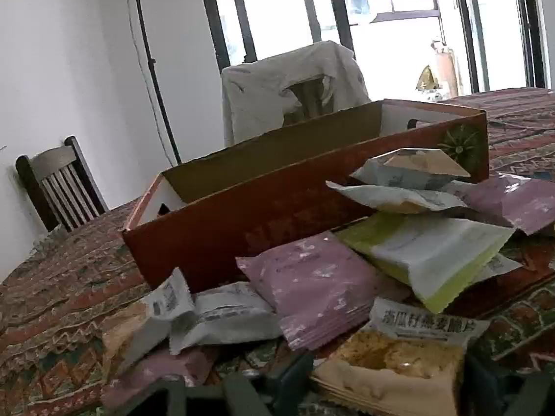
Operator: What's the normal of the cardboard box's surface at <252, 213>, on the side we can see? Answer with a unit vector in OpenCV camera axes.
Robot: [0.18, 0.32, -0.93]
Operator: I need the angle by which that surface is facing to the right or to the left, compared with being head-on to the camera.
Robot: 7° right
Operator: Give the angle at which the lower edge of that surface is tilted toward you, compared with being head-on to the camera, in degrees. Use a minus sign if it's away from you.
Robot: -20
